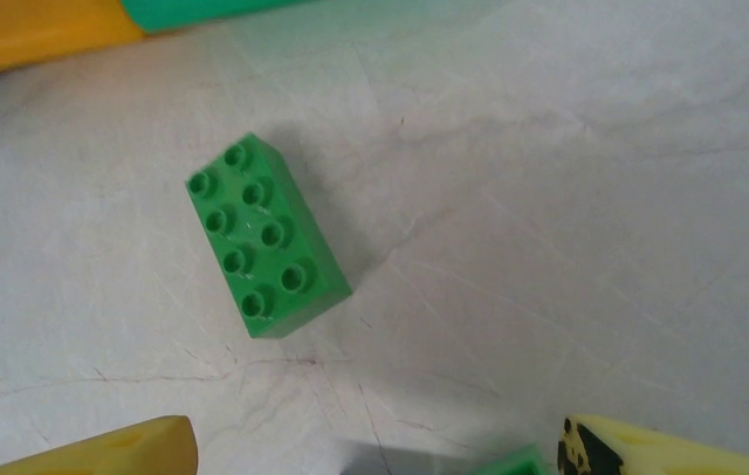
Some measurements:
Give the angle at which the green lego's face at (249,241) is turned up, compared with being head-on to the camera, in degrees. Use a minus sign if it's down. 13
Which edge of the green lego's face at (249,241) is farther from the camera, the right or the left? the left edge
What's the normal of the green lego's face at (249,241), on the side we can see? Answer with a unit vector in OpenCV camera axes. (-0.33, -0.20, -0.92)
